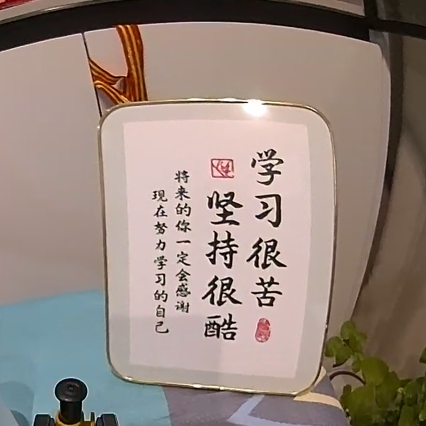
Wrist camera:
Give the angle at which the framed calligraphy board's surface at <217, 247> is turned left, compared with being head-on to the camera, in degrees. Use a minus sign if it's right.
0
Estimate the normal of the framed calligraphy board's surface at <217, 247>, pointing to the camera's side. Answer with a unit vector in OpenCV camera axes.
[-0.01, 0.01, -1.00]
